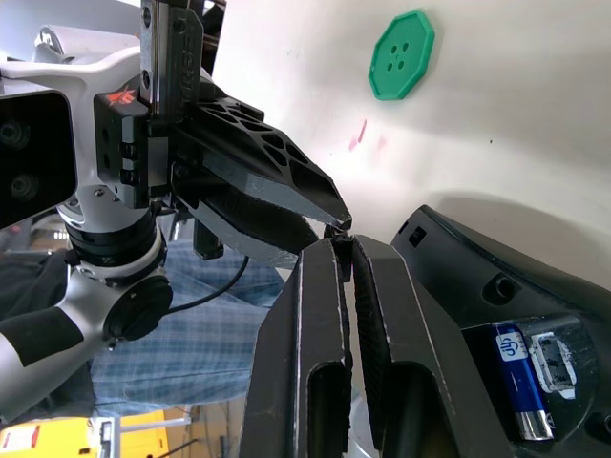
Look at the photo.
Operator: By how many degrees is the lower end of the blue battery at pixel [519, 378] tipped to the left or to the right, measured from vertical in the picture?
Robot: right by 18 degrees
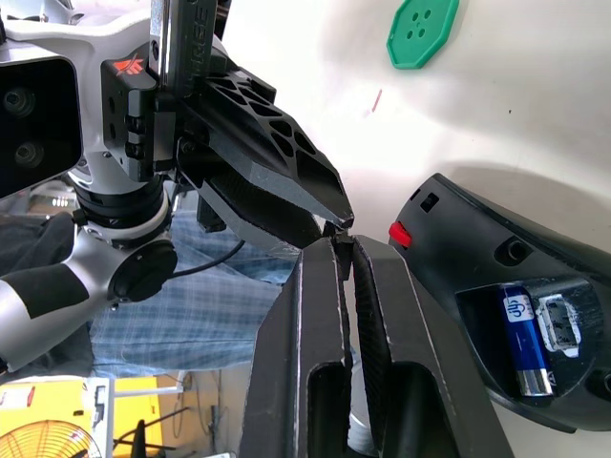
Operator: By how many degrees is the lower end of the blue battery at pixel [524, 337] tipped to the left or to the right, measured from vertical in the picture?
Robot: right by 14 degrees
